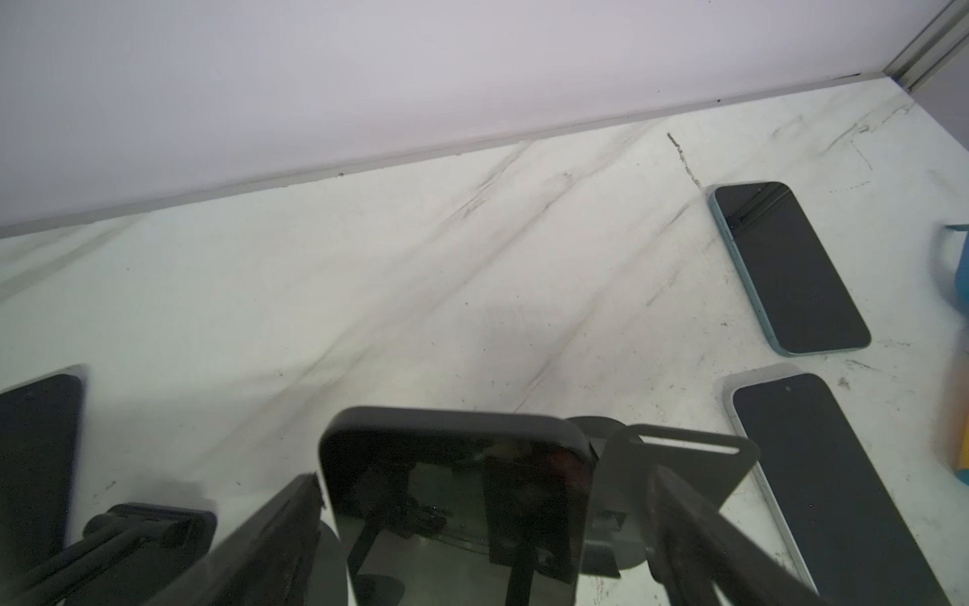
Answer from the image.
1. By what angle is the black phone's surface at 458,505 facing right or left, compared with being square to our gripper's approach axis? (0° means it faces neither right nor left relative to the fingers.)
left by 5°
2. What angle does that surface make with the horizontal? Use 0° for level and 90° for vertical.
49°
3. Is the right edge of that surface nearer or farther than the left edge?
nearer
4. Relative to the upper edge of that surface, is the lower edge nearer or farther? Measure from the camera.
farther
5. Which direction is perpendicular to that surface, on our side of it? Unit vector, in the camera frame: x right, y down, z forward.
x=-0.08, y=0.41, z=-0.91
